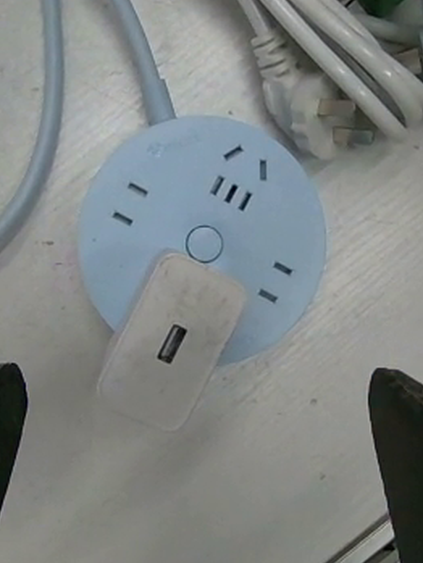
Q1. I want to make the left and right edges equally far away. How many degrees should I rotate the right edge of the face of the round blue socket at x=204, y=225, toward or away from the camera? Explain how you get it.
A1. Normal (right, down, forward): x=0.12, y=0.08, z=-0.99
Result: turn it 6 degrees toward the camera

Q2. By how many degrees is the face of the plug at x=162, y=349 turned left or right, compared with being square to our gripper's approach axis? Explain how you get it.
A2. Normal (right, down, forward): x=0.12, y=0.07, z=-0.99
Fingers: x=0.01, y=-0.74, z=0.67
Result: 11 degrees right

